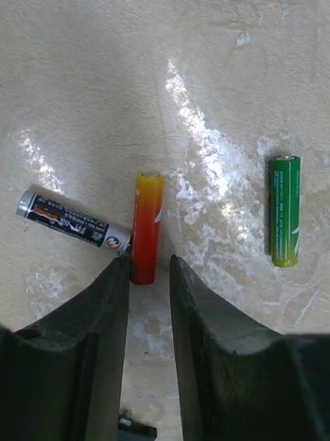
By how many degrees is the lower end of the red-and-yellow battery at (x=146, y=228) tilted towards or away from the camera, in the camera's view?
20 deg away.
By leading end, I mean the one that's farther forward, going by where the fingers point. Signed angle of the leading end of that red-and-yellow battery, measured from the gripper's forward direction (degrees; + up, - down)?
58
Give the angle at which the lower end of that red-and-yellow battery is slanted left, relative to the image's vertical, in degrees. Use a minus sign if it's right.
4
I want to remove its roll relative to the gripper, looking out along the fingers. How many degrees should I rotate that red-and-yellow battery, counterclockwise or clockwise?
Turn it 5 deg counterclockwise.
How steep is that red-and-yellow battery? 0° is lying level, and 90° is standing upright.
1 deg.
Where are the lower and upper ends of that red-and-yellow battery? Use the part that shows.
(x=142, y=284) and (x=150, y=173)
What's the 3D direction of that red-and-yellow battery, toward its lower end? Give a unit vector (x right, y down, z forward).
[-0.08, 0.95, 0.31]
